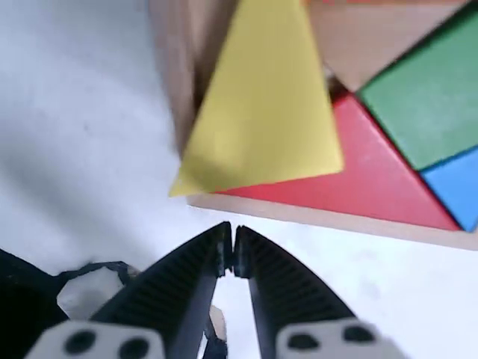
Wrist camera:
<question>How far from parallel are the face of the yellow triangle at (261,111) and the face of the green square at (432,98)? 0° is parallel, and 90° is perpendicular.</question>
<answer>3°</answer>
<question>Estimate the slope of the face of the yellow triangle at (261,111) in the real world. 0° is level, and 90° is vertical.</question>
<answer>3°</answer>
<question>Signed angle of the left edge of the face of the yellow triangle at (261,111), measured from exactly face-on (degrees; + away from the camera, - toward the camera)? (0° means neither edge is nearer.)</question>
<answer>17</answer>
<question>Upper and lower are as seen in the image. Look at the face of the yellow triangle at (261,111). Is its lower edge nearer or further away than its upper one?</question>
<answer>further away</answer>
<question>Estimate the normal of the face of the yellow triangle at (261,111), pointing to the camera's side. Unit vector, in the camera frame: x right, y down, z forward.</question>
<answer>(-0.31, 0.61, -0.73)</answer>
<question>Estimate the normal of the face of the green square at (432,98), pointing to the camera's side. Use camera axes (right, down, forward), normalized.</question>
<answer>(-0.27, 0.63, -0.73)</answer>
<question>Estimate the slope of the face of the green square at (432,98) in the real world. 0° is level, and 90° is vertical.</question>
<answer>1°</answer>
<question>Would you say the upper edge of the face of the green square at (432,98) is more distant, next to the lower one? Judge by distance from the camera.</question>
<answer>no</answer>
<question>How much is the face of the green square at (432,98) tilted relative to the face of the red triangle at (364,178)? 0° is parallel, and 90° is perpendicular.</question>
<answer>1°</answer>
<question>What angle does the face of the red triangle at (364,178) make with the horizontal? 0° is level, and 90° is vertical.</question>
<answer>0°</answer>
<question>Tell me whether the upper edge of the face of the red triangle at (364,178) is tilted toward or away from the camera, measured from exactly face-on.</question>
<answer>toward the camera</answer>
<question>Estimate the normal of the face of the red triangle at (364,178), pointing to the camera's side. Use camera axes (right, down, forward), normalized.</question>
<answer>(-0.28, 0.63, -0.72)</answer>
